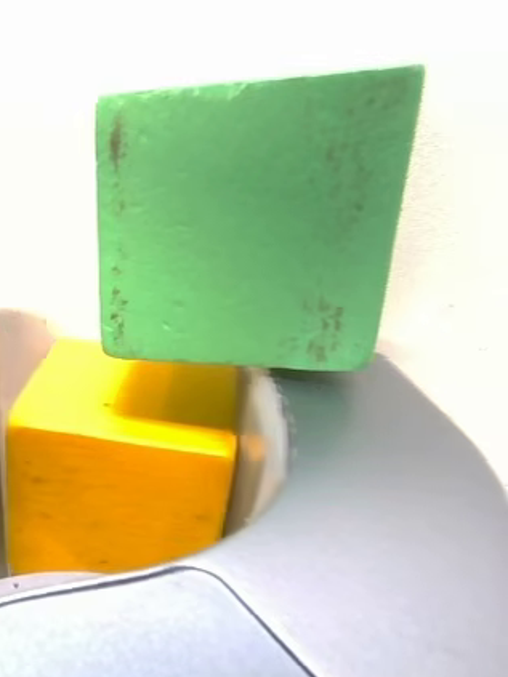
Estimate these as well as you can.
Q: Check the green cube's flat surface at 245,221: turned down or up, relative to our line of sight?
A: down
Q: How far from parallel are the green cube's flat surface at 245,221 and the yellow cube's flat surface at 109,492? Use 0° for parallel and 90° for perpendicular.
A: 2 degrees
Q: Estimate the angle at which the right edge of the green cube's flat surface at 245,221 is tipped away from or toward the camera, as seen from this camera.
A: 1 degree away
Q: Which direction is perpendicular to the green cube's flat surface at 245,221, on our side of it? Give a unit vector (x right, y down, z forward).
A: [0.02, 0.31, -0.95]
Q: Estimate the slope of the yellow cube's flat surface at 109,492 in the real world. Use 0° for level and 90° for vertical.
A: 3 degrees
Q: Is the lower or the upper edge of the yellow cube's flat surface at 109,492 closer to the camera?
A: upper
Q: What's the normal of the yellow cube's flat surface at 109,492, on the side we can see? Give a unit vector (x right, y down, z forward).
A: [0.05, 0.33, -0.94]
